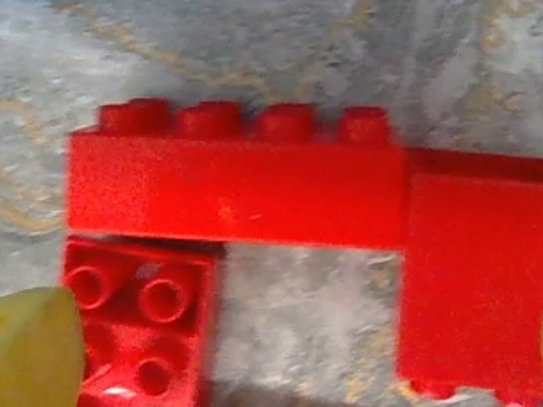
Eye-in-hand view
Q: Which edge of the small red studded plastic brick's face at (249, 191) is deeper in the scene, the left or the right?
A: Left.
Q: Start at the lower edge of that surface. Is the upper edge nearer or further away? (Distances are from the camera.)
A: Nearer.
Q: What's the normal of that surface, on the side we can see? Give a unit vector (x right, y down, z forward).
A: (-0.13, 0.23, -0.96)
